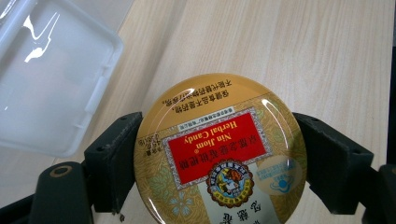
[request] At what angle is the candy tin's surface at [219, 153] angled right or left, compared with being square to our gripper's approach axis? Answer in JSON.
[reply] {"direction": "right", "degrees": 1}
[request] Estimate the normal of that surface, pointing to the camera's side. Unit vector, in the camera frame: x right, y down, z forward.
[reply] x=0.01, y=-0.15, z=-0.99
